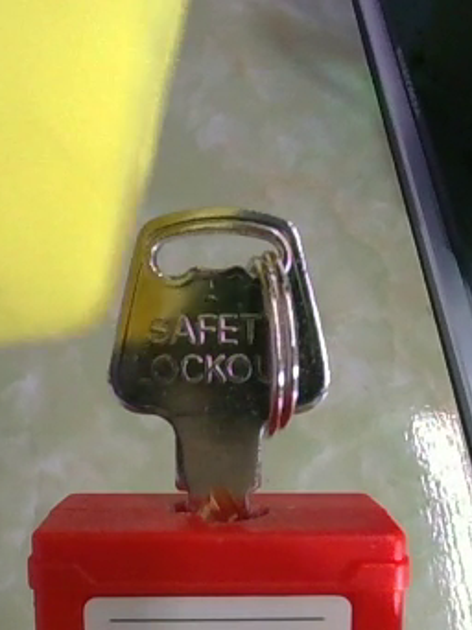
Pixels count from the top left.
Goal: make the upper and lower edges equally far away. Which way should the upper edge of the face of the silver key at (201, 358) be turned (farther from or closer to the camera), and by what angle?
0 degrees
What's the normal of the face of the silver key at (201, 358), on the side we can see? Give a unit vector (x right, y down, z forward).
(0.03, -0.06, -1.00)
